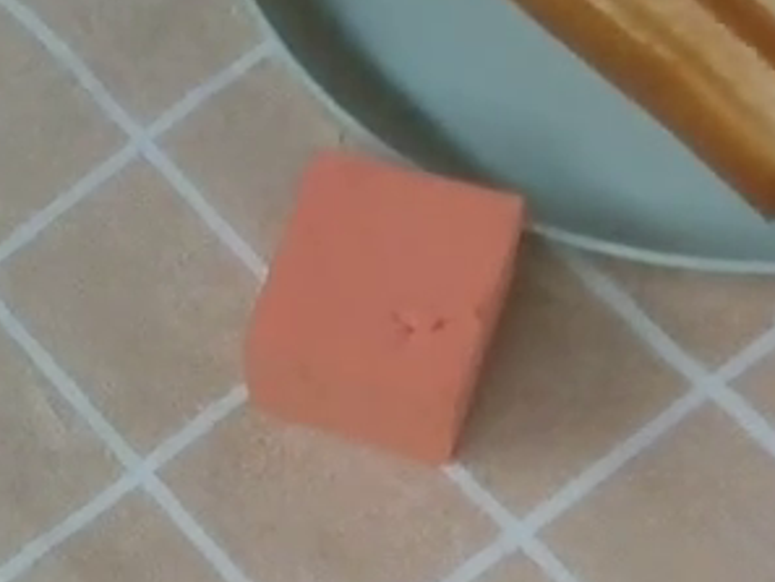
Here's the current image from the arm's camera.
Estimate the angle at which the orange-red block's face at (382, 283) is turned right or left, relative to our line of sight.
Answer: 0°
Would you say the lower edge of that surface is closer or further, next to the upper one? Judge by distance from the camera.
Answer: Closer
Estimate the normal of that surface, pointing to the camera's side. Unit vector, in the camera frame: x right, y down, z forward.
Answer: [0.00, -0.37, -0.93]
